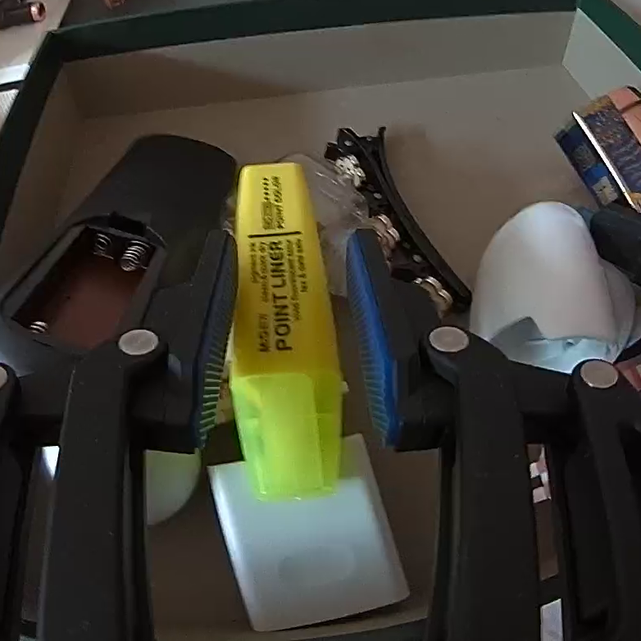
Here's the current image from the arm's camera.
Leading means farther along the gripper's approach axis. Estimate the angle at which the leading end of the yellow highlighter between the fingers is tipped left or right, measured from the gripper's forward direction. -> 3° left
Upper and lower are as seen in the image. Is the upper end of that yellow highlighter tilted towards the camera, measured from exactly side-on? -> no
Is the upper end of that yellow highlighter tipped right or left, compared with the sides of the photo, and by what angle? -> 4° left
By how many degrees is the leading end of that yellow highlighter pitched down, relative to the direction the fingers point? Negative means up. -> -23
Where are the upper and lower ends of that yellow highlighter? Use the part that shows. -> (274, 163) and (296, 498)
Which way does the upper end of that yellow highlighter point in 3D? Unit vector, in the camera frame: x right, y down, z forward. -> [-0.10, -0.88, 0.47]
